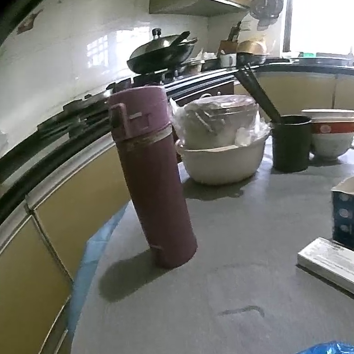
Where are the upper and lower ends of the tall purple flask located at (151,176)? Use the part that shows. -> (134,86) and (180,265)
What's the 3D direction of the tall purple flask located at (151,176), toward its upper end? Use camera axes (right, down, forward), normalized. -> x=-0.24, y=-0.88, z=-0.40
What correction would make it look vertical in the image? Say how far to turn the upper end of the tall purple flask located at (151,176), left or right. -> Turn it 15 degrees right.
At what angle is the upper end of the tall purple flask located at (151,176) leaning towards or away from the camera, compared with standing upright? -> 1 degree towards.
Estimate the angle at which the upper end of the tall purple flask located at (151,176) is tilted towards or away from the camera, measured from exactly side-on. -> 24 degrees towards.
